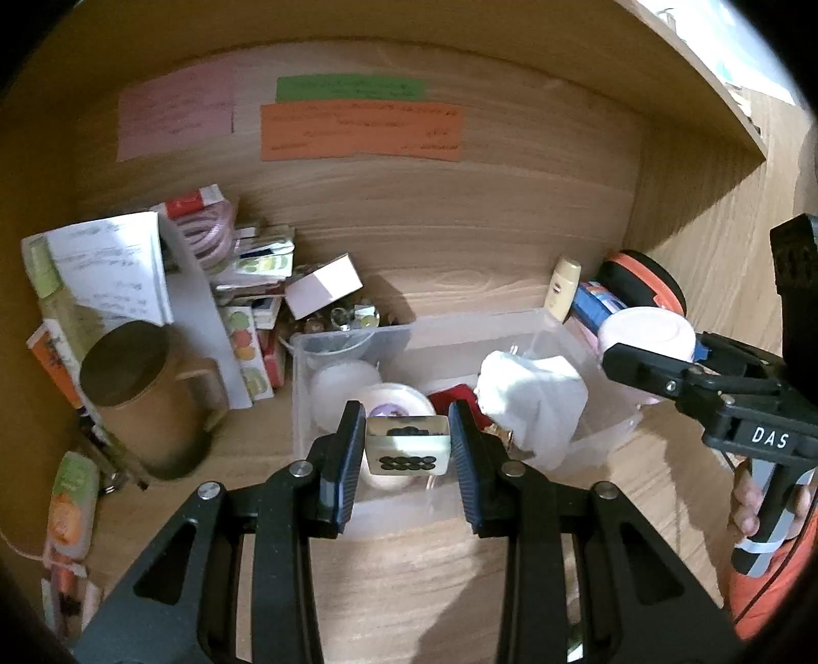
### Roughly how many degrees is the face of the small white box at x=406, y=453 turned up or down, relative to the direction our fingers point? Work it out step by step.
Normal (right, down, forward): (-0.04, 0.31, -0.95)
Fingers: (-0.01, -0.27, 0.96)
Result: down by 2 degrees

